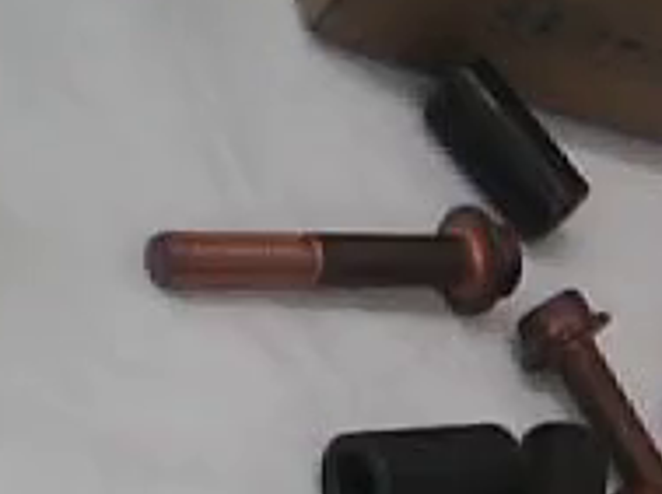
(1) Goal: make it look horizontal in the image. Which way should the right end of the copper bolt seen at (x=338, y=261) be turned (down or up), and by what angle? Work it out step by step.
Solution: Ends: right (x=521, y=260); left (x=145, y=262)
Result: 0 degrees
